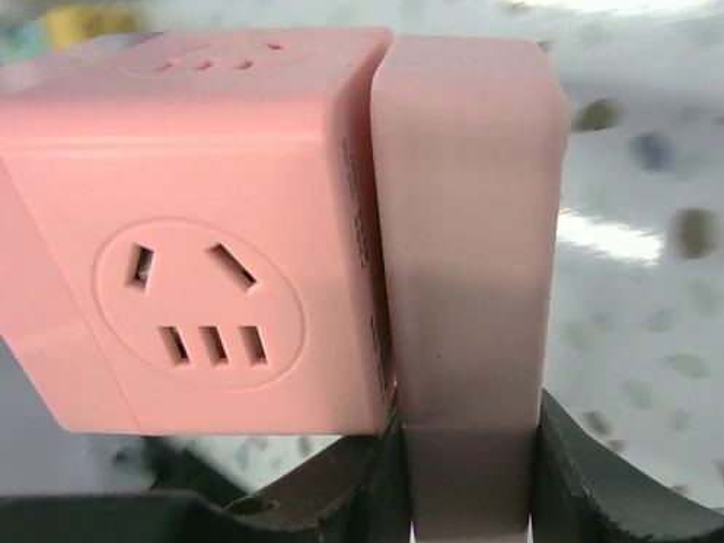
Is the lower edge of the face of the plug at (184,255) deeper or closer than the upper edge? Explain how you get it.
Normal (right, down, forward): [-0.14, 0.51, -0.85]
Result: deeper

